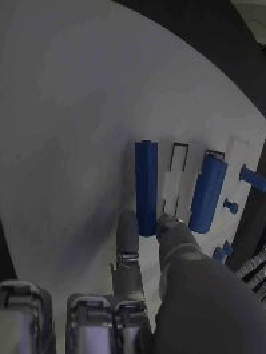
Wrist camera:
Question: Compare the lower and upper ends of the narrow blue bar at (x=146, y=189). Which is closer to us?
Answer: upper

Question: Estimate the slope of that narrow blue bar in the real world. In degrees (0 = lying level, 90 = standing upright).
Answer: 2 deg

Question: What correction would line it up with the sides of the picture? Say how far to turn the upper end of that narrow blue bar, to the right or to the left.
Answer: 0 deg

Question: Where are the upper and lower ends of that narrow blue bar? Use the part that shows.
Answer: (x=146, y=140) and (x=146, y=237)

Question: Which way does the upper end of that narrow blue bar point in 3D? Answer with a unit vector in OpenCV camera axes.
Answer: [-0.04, -0.96, -0.29]

